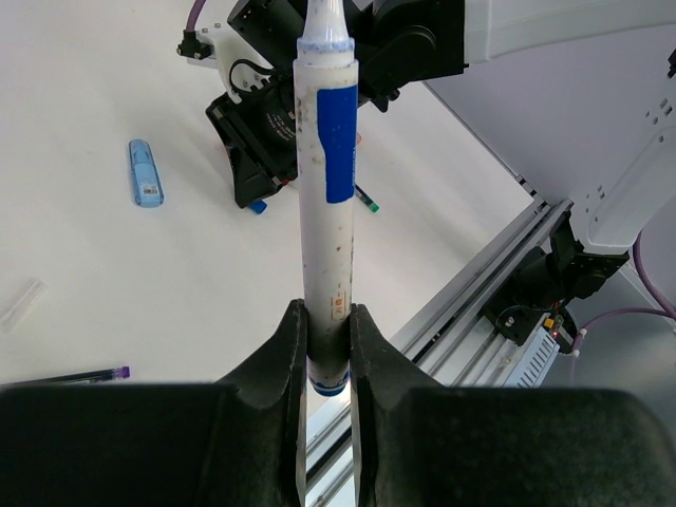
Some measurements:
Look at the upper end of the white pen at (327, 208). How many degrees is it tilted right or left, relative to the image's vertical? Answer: 0°
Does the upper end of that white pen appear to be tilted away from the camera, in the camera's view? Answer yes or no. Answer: no
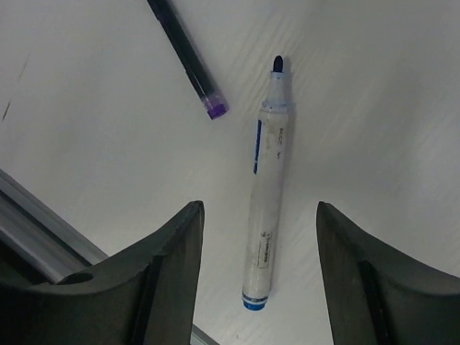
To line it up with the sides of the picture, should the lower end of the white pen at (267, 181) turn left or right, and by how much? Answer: turn it right by 5°
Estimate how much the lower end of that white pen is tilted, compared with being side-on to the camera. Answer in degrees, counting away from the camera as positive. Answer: 21
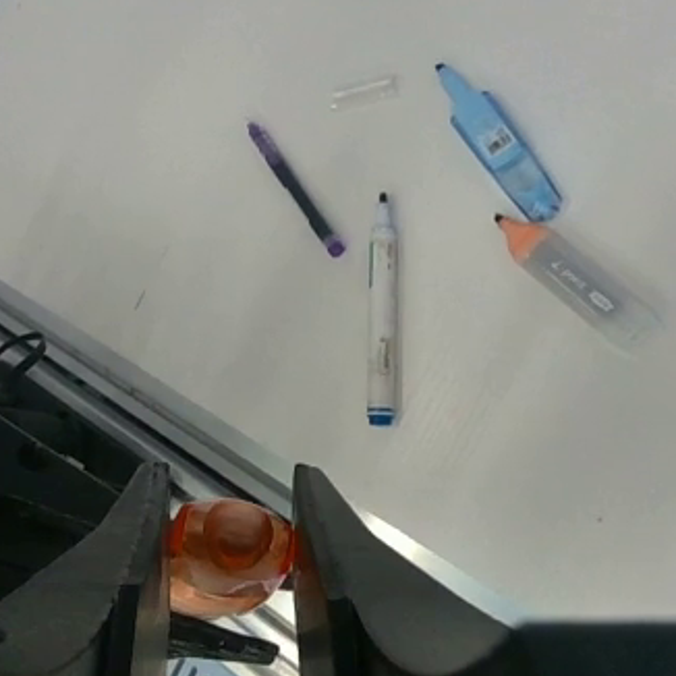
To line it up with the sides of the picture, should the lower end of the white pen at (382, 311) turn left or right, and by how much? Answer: turn it right by 1°
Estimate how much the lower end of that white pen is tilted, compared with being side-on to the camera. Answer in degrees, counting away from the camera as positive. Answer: -13
